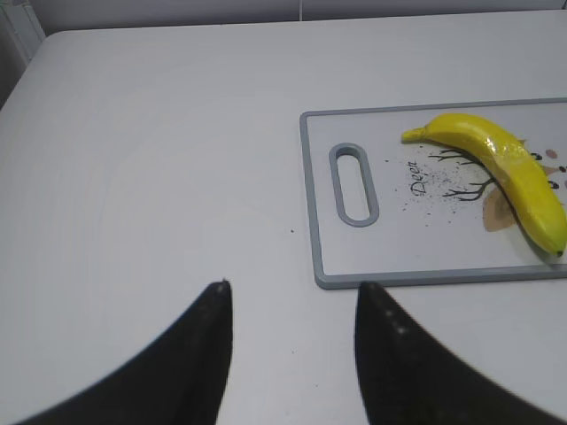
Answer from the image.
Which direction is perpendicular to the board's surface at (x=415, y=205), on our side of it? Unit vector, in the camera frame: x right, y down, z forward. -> [-0.04, -0.61, -0.79]
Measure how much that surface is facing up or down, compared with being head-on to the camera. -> up by 39 degrees
